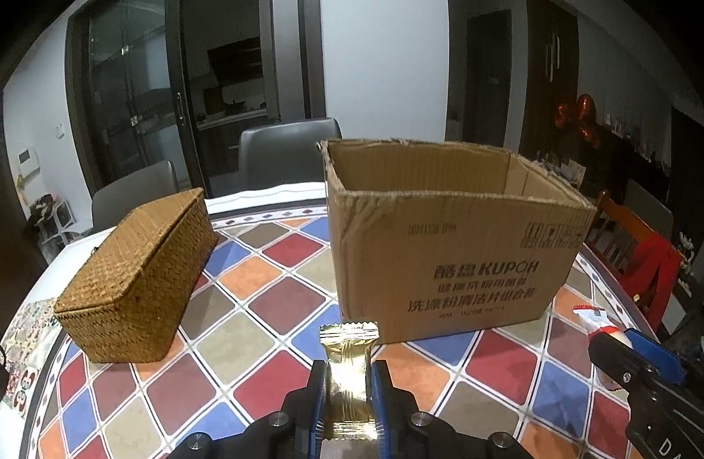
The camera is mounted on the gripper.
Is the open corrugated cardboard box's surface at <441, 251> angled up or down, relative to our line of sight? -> Down
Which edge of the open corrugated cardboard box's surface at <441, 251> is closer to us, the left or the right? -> Left
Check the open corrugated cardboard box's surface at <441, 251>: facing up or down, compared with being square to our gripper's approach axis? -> Down
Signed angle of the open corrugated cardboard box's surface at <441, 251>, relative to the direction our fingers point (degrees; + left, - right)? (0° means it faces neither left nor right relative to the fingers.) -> -7
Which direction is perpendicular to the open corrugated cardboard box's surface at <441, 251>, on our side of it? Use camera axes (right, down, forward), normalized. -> x=0.12, y=0.52, z=-0.84
